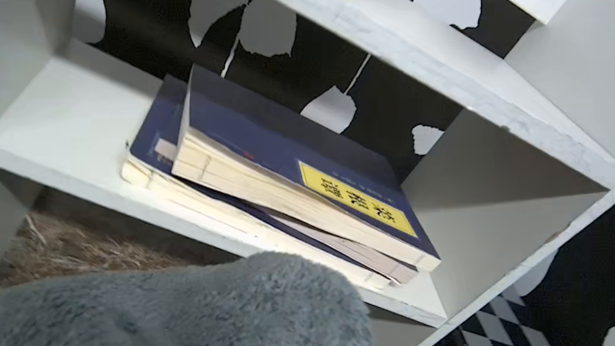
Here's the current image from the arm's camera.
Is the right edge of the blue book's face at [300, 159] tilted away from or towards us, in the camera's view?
away
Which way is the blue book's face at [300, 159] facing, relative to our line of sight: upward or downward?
up
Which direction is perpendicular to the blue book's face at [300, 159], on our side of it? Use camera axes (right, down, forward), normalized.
(0.53, -0.77, -0.35)
